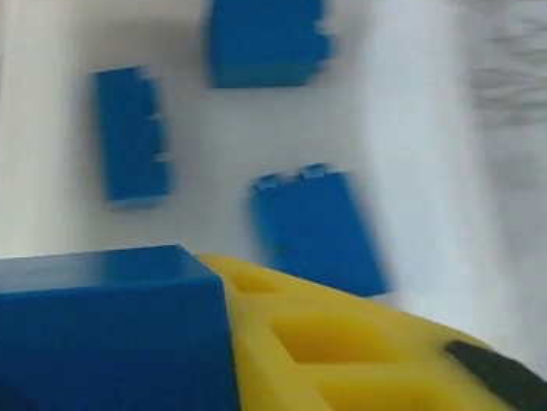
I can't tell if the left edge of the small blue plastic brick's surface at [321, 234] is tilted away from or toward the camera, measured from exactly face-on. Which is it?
toward

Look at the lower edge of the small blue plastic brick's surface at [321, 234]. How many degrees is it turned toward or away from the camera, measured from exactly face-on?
4° toward

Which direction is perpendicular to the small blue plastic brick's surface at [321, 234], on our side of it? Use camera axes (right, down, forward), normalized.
x=0.16, y=-0.10, z=-0.98

